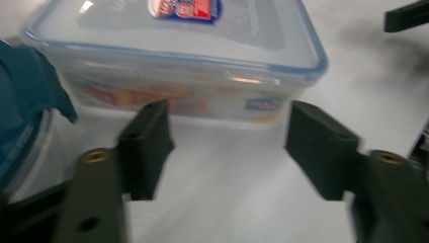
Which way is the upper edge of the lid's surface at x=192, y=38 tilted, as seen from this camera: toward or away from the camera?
Away

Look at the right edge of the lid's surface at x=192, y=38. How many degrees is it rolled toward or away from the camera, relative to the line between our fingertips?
Away by 7°

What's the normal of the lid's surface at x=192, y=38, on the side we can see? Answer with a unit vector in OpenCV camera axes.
x=0.12, y=-0.52, z=-0.84

